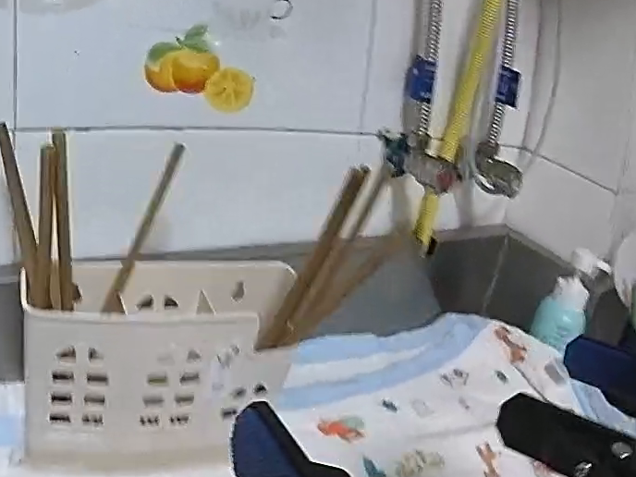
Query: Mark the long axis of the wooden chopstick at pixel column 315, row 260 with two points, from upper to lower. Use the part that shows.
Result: column 362, row 165 and column 262, row 353
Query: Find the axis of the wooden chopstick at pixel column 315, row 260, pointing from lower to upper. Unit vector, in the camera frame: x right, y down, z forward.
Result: [0.43, -0.80, -0.43]
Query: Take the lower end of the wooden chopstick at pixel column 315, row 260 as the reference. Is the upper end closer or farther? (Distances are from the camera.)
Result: Closer
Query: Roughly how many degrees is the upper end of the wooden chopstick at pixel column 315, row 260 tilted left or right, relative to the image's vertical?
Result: 28° right
